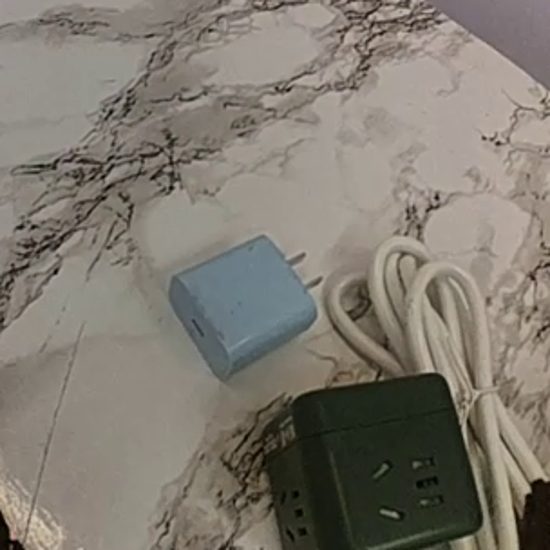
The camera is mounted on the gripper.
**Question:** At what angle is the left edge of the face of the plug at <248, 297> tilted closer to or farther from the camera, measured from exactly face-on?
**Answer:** 14 degrees closer

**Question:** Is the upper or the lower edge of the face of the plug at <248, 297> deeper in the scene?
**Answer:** Upper

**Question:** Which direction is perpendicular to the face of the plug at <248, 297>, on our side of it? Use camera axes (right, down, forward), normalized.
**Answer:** x=0.26, y=-0.43, z=-0.86

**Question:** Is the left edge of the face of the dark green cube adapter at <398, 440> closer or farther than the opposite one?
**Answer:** Closer

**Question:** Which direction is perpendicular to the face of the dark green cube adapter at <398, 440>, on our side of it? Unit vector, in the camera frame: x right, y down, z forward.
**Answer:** x=0.23, y=-0.44, z=-0.87

